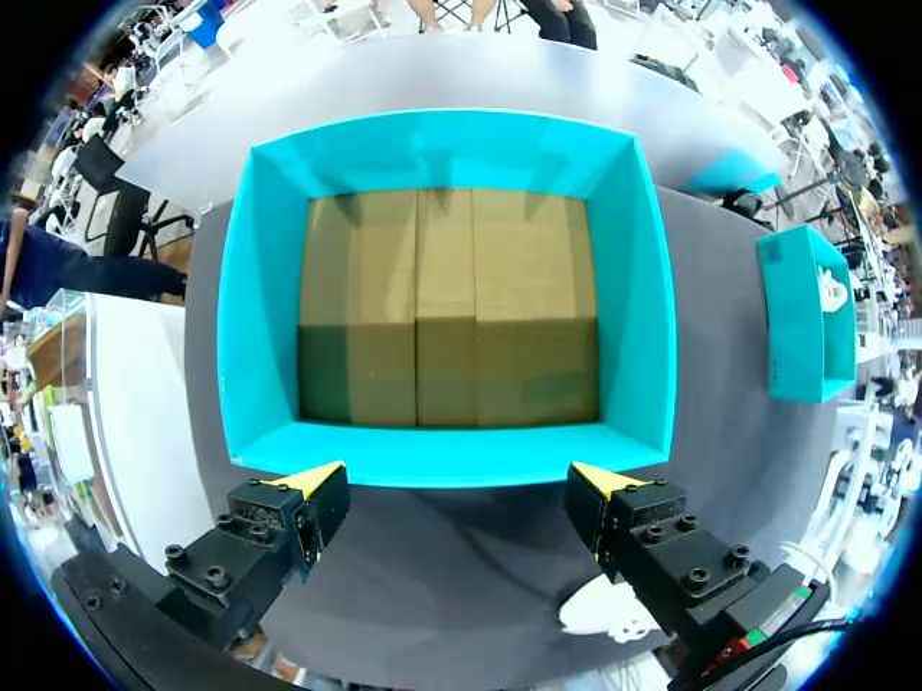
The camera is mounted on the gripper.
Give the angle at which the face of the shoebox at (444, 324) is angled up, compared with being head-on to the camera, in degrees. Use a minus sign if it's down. 5
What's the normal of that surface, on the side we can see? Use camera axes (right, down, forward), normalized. x=0.02, y=-0.02, z=-1.00
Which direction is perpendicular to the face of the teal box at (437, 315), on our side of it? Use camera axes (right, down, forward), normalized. x=0.02, y=-0.02, z=-1.00
